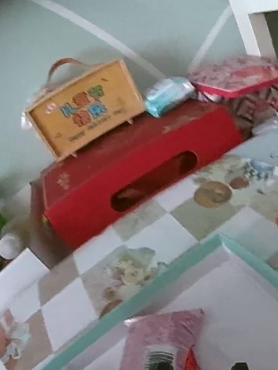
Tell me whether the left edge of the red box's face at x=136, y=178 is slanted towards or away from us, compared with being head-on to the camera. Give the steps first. Normal (right, down, forward): [0.15, -0.01, -0.99]
Result: Towards
